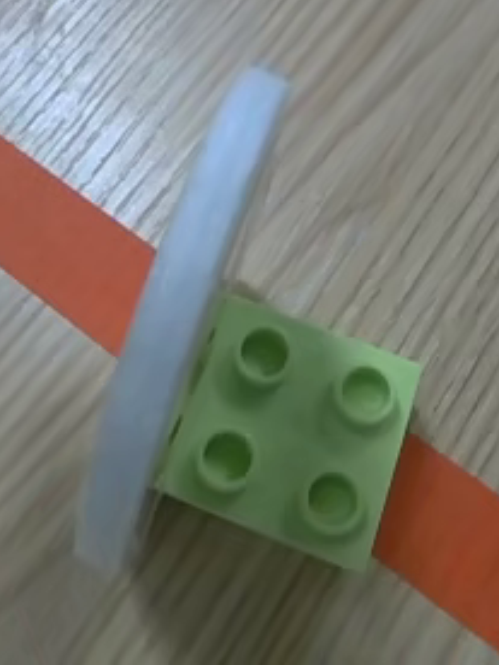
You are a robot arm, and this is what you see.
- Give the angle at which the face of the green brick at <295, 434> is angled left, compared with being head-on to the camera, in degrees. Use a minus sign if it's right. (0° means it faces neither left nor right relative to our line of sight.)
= -3
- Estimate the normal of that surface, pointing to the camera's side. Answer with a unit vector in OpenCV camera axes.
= [0.00, -0.12, -0.99]
